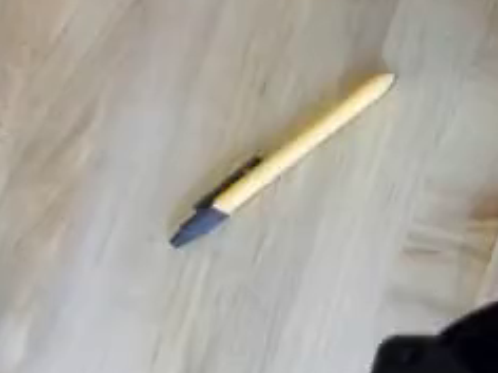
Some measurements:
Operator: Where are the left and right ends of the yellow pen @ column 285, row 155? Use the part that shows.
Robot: column 169, row 240 and column 393, row 77
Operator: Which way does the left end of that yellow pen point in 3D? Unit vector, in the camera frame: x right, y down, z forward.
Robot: x=-0.73, y=0.59, z=0.35
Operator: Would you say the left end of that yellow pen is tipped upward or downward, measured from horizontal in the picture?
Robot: Down
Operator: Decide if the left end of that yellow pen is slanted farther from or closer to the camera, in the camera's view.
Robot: Farther
